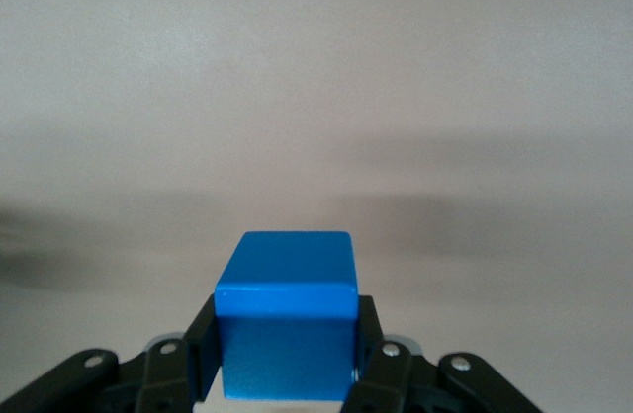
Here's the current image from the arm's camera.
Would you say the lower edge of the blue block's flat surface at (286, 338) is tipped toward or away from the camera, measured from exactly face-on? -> away from the camera
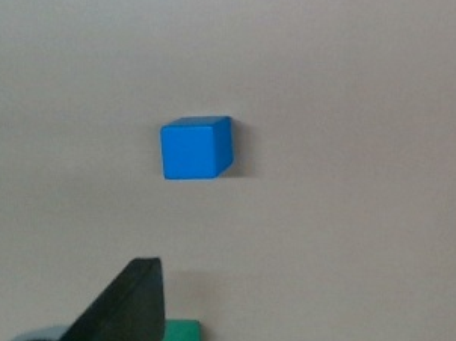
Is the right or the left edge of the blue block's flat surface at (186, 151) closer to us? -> the right edge
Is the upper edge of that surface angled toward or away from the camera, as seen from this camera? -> toward the camera
